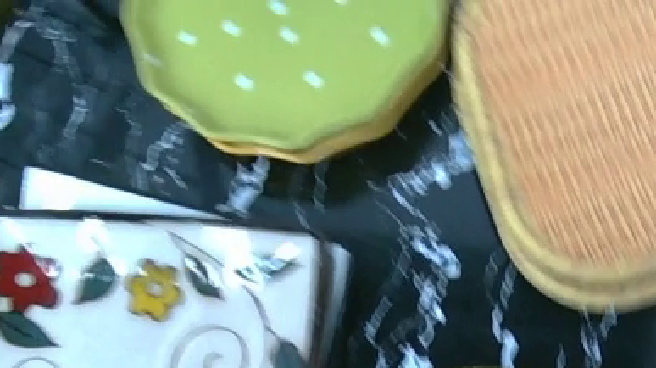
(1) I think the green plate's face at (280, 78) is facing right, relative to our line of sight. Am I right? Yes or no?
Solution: No
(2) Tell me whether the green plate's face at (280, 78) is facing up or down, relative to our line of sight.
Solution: Up
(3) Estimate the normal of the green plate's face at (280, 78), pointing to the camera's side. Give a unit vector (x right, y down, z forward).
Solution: (-0.27, -0.43, -0.86)
